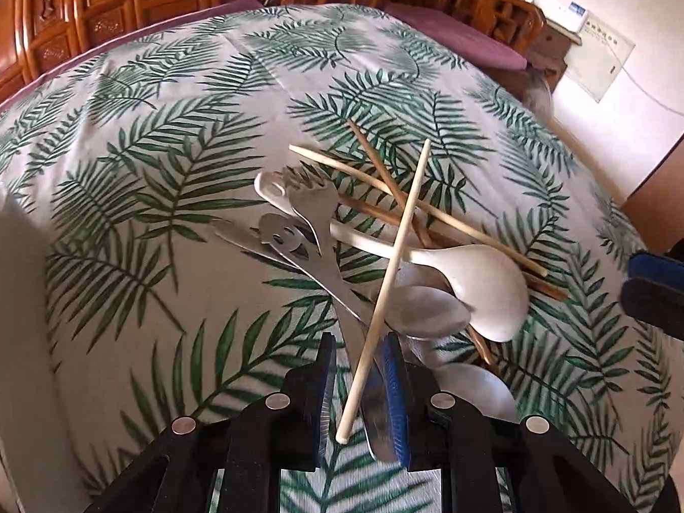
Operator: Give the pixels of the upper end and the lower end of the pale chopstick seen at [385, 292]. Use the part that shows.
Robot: [427, 139] and [338, 443]
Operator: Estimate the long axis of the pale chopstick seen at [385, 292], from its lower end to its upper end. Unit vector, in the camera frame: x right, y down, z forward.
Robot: [0.32, -0.82, 0.48]
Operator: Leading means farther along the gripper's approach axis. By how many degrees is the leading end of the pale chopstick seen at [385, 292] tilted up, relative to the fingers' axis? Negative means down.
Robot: 45
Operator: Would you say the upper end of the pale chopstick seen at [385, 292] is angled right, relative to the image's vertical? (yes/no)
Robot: Yes
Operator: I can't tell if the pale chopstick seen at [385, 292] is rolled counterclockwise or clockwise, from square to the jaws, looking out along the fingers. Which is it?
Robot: Clockwise
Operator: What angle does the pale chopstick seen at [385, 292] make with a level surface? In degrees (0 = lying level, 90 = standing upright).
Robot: 3 degrees
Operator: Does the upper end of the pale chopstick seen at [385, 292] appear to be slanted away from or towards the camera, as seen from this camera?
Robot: Away
